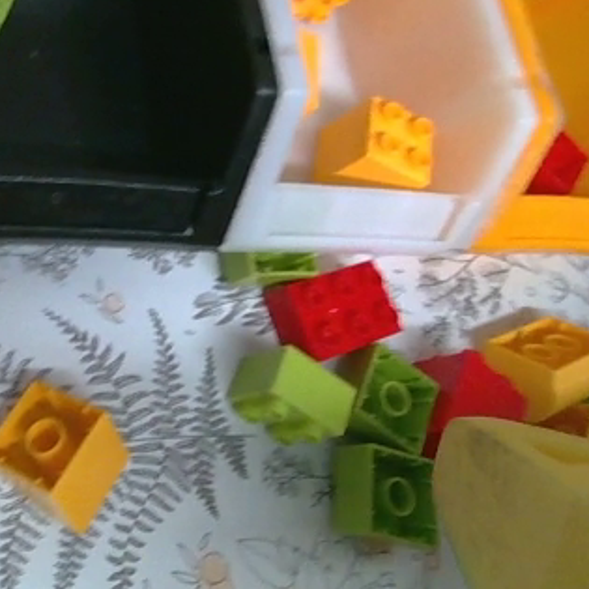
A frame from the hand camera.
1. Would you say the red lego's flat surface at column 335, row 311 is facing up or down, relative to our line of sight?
up
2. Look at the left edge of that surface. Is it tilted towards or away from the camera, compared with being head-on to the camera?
towards
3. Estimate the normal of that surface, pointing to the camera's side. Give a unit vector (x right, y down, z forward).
x=0.53, y=-0.22, z=-0.82
